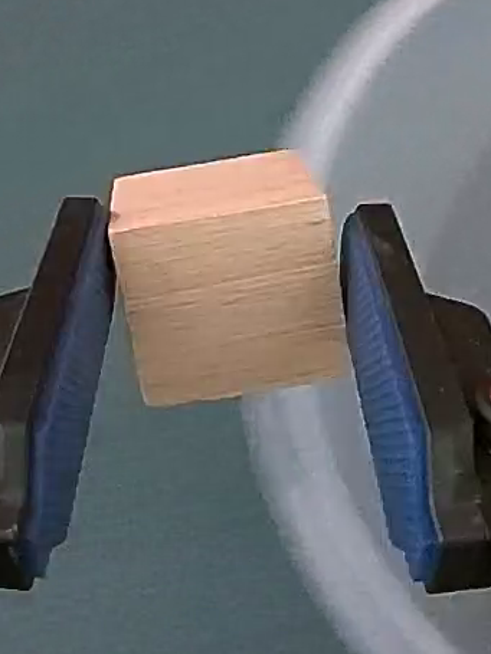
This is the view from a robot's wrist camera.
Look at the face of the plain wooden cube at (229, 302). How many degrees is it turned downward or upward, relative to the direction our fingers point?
5 deg upward
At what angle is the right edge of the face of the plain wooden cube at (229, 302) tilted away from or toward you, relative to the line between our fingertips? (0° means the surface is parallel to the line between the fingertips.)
2 deg away from me
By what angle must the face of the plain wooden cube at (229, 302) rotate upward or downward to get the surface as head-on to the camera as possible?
turn it 29 deg upward
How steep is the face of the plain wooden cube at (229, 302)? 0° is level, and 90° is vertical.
60 deg
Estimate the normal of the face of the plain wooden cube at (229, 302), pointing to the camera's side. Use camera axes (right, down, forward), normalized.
(0.06, 0.51, -0.86)
